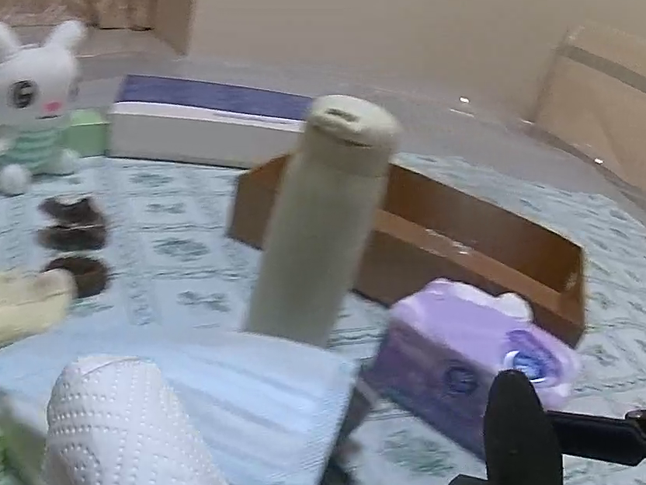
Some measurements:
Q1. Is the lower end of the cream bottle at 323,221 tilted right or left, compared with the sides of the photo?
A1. Left

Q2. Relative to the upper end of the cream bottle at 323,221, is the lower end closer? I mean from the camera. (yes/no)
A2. No

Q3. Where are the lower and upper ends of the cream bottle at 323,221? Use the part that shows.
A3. 283,344 and 360,99

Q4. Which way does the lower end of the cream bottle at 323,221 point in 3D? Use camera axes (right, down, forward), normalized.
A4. (-0.30, 0.88, 0.36)

